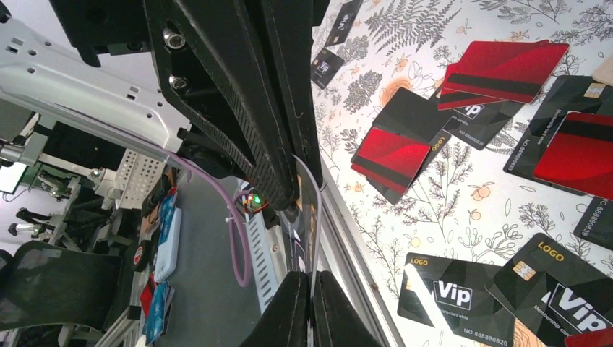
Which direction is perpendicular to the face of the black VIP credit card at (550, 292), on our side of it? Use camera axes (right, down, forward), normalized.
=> [-0.71, -0.37, -0.60]
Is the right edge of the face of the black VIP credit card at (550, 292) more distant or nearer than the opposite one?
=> Nearer.
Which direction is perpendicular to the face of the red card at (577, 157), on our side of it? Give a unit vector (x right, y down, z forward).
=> [-0.72, -0.37, -0.58]
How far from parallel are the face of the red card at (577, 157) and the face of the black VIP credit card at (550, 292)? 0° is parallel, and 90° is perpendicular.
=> 1 deg.
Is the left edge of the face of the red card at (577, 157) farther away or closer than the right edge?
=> Farther away.
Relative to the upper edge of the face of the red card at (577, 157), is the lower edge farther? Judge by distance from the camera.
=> No.
